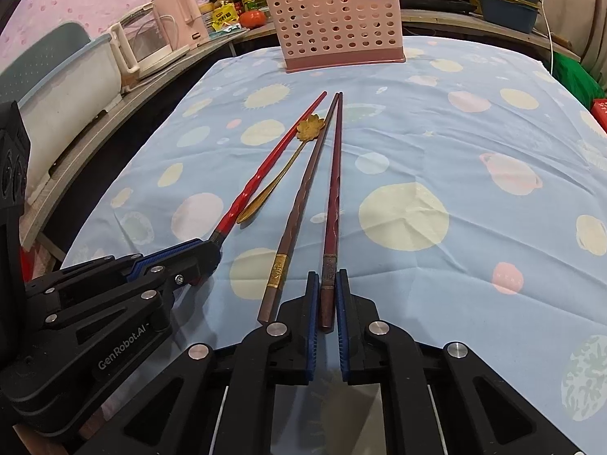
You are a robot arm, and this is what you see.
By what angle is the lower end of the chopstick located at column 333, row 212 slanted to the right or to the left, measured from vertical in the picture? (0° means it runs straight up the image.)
4 deg left
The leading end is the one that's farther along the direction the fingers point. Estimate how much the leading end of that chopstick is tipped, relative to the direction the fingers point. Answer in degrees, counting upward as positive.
37
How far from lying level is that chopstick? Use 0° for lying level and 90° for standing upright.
1 deg
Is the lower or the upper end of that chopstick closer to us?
Lower
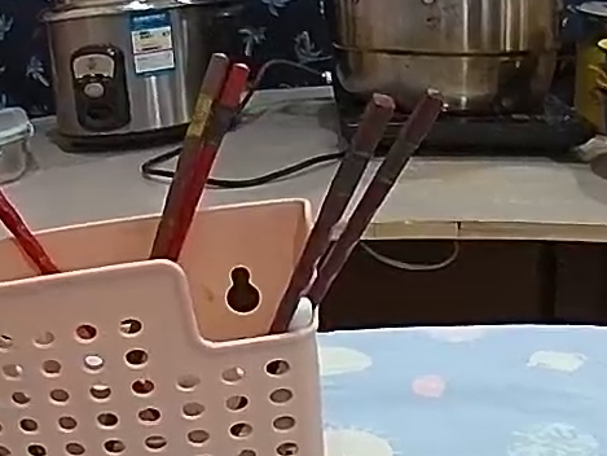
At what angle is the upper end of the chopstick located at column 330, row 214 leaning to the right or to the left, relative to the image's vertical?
26 deg right
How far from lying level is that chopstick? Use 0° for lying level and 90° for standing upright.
59 deg
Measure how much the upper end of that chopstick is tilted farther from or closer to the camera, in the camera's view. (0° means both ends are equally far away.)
38 deg closer
